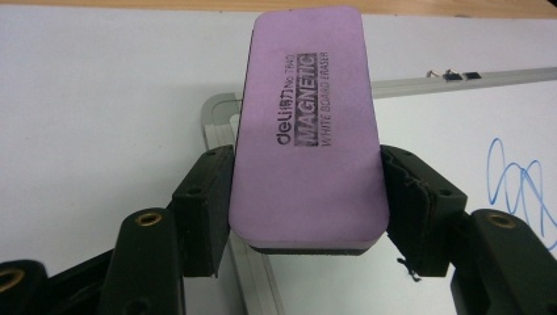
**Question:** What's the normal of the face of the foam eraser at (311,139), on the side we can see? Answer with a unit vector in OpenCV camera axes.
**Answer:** [-0.07, -0.44, -0.90]

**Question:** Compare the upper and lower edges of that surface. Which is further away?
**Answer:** Upper.

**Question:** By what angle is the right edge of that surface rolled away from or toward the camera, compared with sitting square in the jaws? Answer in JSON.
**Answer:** {"direction": "toward", "degrees": 4}

